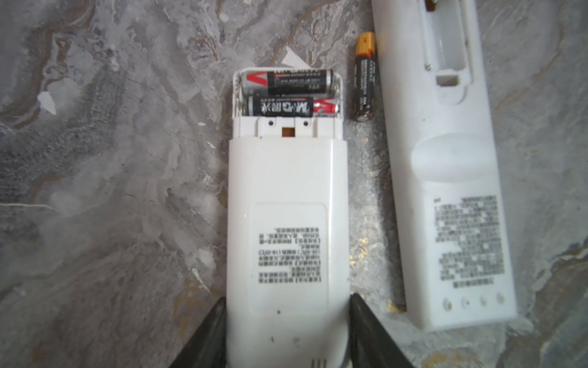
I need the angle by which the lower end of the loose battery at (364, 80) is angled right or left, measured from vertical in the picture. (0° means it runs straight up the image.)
4 deg left
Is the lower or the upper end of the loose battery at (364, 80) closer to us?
lower
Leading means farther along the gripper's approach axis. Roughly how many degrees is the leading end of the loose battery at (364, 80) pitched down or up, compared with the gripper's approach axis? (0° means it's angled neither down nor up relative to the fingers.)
59 deg up
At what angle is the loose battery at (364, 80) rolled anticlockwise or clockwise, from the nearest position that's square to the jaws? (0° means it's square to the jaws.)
7 deg clockwise
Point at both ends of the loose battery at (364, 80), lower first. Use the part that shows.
(361, 121) and (368, 31)
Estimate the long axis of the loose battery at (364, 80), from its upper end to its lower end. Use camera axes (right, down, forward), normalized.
[-0.10, 0.99, -0.11]
